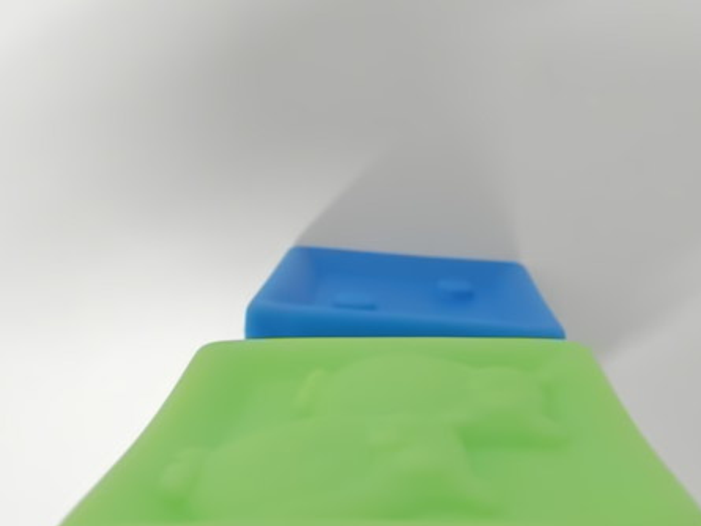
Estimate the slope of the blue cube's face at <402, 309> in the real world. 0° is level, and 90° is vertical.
89 degrees

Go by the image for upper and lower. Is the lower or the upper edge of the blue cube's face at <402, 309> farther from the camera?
upper

